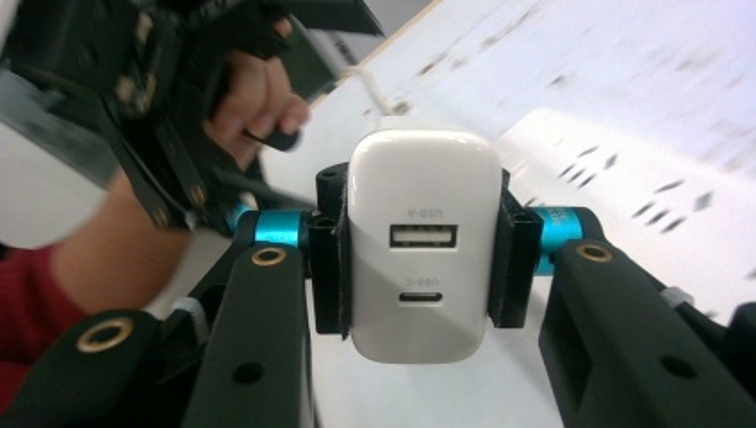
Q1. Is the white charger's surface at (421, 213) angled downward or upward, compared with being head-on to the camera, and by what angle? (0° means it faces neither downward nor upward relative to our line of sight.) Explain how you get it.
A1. Normal (right, down, forward): [-0.03, 0.28, -0.96]
Result: 16° down

